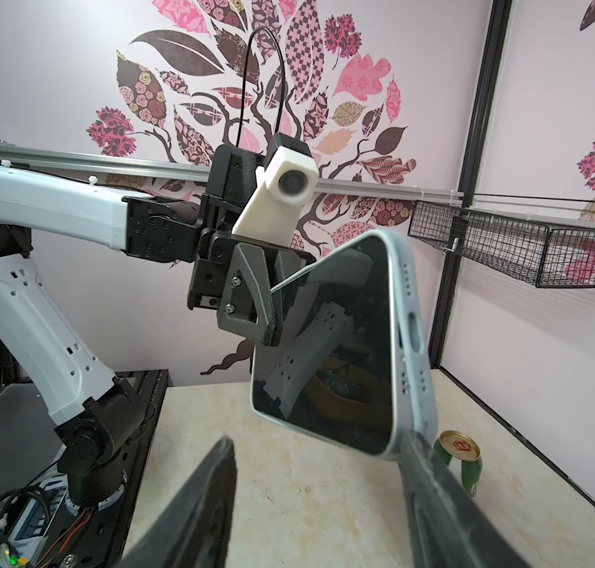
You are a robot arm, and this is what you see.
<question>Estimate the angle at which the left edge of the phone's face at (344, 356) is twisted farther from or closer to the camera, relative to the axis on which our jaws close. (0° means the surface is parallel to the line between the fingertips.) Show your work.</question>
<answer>Normal (right, down, forward): [-0.92, -0.12, -0.38]
Line between the fingertips: [1.00, 0.01, -0.07]
Result: 63 degrees farther from the camera.</answer>
